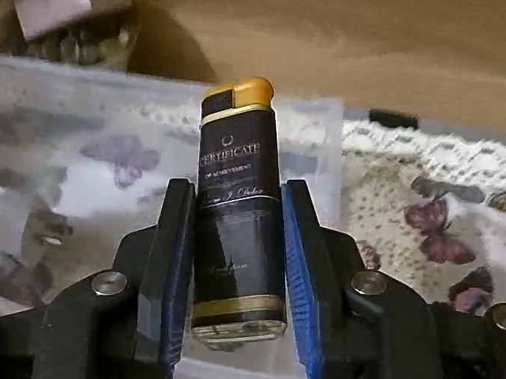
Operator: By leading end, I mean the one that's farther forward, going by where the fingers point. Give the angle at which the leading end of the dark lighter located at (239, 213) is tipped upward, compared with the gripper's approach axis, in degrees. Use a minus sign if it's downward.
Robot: 28
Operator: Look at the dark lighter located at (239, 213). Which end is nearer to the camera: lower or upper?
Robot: lower
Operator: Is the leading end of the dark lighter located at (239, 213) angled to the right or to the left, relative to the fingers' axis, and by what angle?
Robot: 0 degrees
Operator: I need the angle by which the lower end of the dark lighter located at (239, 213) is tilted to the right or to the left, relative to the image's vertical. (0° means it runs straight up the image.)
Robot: right by 1 degree
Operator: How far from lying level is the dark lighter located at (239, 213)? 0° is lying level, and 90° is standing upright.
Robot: 8 degrees
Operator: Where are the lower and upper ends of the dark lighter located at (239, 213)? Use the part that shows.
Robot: (242, 347) and (236, 78)
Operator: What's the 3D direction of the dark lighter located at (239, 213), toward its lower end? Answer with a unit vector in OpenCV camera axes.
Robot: (0.04, 0.83, -0.56)
